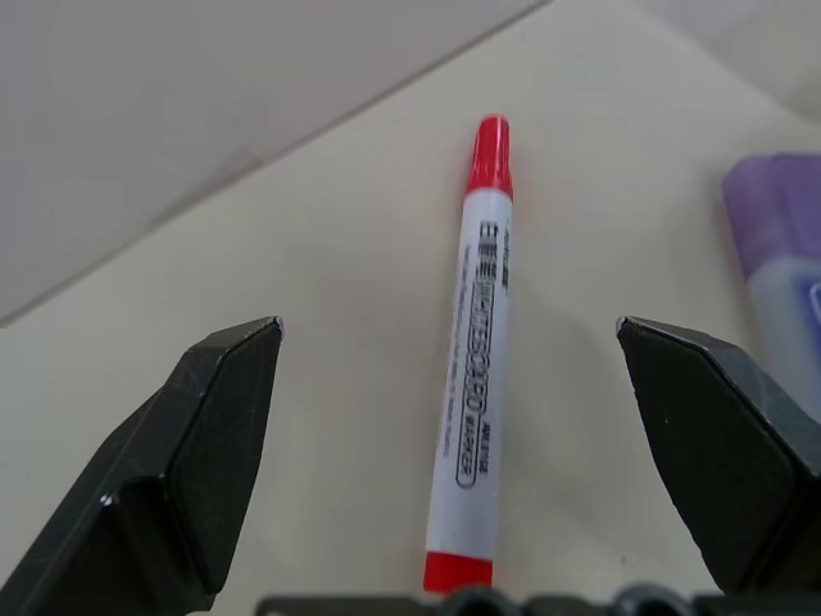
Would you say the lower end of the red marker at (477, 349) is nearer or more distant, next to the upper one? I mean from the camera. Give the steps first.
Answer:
Ends: lower (459, 597); upper (492, 115)
Axis, upper to lower (right, down, forward): [-0.12, 0.89, -0.43]
Result: Nearer
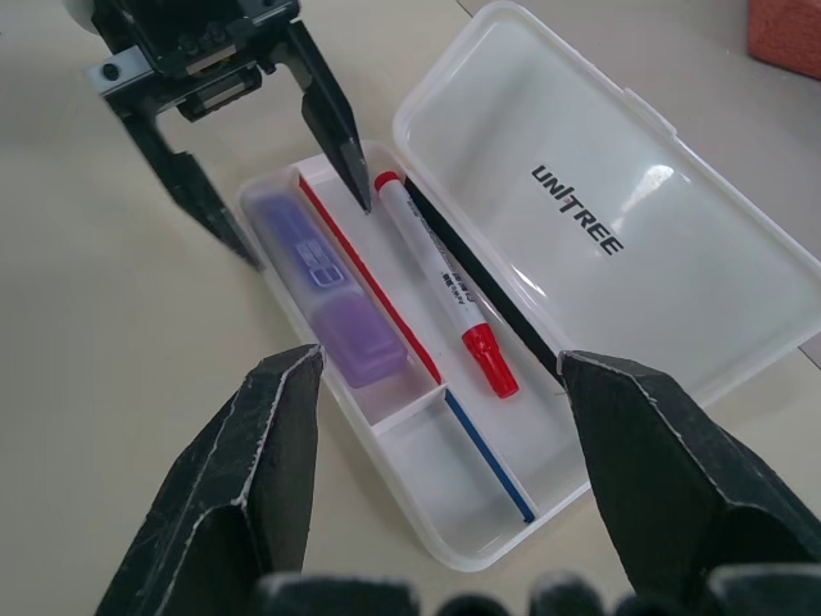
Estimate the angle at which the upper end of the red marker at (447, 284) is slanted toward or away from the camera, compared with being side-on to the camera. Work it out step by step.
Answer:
Ends: upper (381, 174); lower (512, 394)
Axis, lower to upper (right, down, forward): [-0.43, -0.80, 0.41]
Result: 26° away
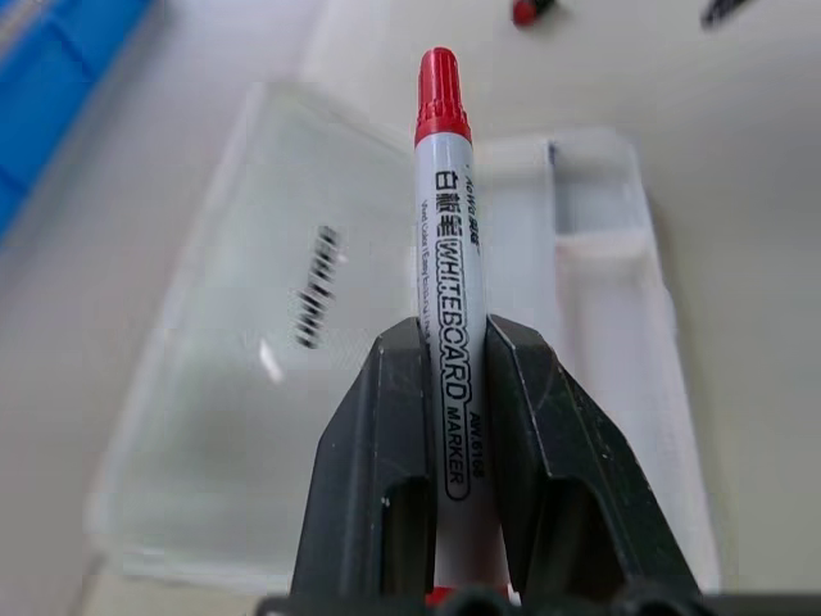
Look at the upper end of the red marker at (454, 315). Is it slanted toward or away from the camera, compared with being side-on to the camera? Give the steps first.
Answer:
Ends: upper (437, 48); lower (469, 587)
Axis, lower to upper (right, down, forward): [-0.01, -0.87, 0.49]
Result: Away
